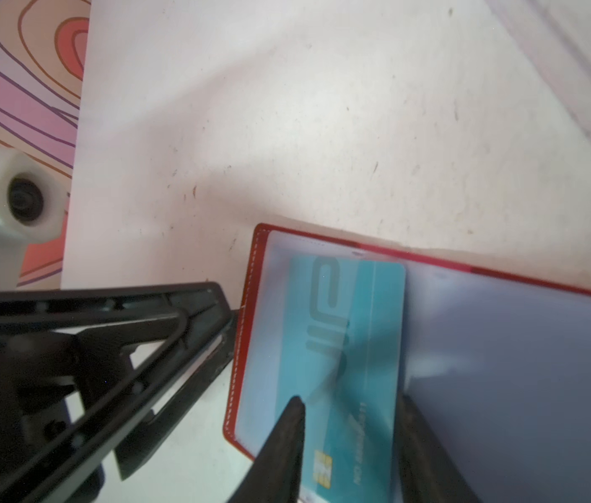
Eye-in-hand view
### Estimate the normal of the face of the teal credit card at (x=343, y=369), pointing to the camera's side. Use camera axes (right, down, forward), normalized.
[-0.70, -0.11, -0.71]

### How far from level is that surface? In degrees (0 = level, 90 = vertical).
2 deg

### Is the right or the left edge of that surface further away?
left

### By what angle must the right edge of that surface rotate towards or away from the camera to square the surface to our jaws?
turn it 35 deg away from the camera

